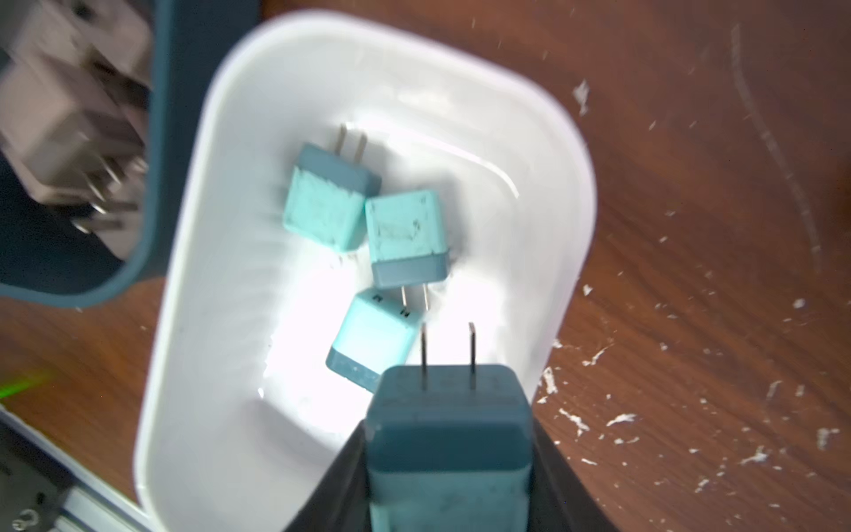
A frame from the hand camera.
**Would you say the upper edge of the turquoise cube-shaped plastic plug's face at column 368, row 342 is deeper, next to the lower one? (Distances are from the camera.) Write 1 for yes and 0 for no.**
0

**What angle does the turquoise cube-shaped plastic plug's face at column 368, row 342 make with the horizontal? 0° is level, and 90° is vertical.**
1 degree

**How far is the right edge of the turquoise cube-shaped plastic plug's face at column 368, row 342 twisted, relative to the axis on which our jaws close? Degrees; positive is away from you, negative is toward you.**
-3

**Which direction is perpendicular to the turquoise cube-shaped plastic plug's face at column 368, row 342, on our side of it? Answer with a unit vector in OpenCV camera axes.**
[-0.08, 0.13, -0.99]

